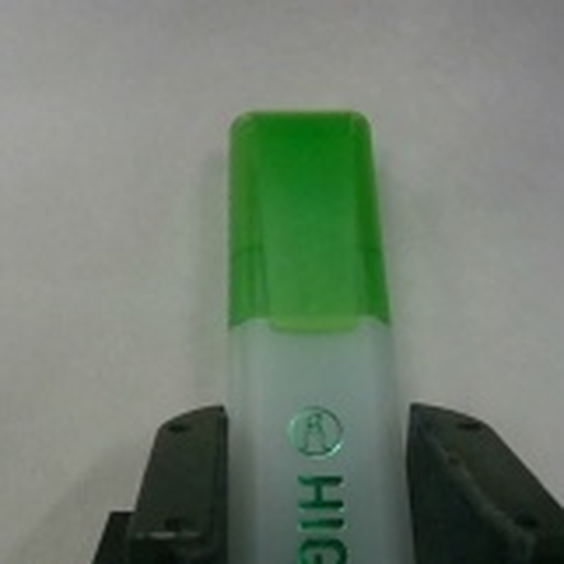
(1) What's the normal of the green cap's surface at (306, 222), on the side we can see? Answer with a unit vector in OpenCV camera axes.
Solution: [0.00, -0.52, -0.85]
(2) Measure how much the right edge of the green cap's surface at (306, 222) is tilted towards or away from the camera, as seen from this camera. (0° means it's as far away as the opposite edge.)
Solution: 2° away from the camera
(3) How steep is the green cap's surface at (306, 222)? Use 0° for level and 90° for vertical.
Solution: 2°
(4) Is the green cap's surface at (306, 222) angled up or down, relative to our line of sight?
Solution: up
